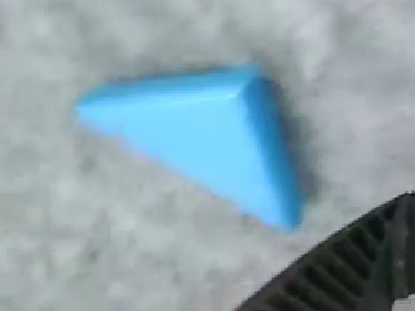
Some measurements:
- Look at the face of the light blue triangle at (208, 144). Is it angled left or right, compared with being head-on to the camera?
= Left.
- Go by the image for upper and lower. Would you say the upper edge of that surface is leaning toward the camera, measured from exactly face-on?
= Yes.
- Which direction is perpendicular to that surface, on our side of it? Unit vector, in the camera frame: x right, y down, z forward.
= x=-0.35, y=0.54, z=-0.77
